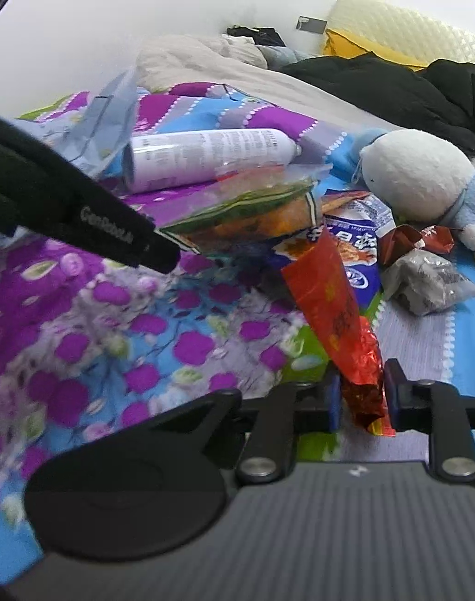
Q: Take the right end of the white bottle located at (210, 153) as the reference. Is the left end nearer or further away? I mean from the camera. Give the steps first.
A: Ends: left (123, 170); right (300, 144)
Axis, right to left (right, down, forward): (-0.84, 0.35, -0.42)
Result: Nearer.
